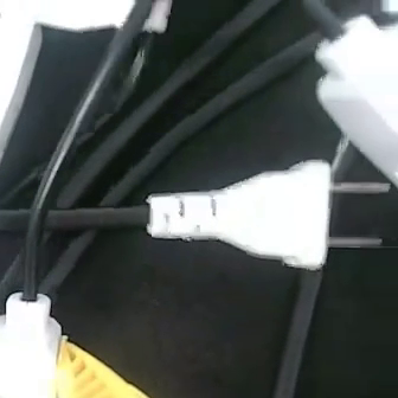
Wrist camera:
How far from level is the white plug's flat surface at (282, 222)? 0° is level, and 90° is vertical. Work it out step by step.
Normal (right, down, forward): x=-0.03, y=0.01, z=-1.00
Up: x=0.21, y=0.01, z=-0.98
Result: 14 degrees
